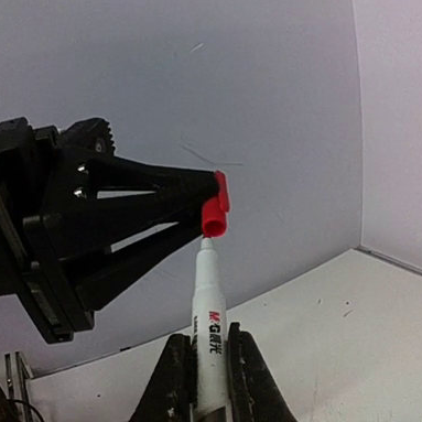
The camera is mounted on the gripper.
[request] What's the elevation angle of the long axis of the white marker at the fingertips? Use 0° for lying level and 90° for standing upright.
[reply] 4°.
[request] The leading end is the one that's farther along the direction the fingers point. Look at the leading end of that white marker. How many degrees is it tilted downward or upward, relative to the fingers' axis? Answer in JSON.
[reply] {"direction": "down", "degrees": 9}
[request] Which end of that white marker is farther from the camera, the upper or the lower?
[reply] Upper.
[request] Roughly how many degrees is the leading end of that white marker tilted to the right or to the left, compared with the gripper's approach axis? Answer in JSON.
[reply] {"direction": "none", "degrees": 0}
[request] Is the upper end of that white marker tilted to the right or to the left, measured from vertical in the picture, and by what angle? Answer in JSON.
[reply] {"direction": "left", "degrees": 1}
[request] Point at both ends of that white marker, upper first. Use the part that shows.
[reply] (209, 238) and (211, 421)
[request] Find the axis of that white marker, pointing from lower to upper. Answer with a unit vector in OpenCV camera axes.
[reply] (-0.01, -0.42, 0.91)
